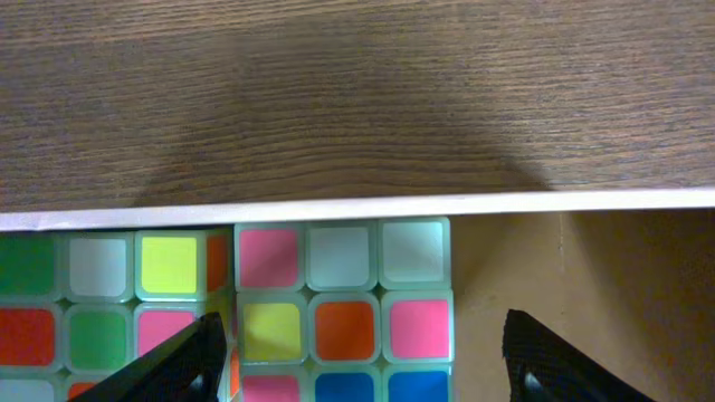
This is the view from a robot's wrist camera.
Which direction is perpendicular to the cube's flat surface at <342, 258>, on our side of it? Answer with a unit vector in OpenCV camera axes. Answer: x=-0.01, y=0.01, z=-1.00
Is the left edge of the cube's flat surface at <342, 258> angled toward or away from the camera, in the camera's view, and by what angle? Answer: away by 3°
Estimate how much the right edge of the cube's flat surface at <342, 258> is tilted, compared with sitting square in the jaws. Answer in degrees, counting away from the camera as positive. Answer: -1
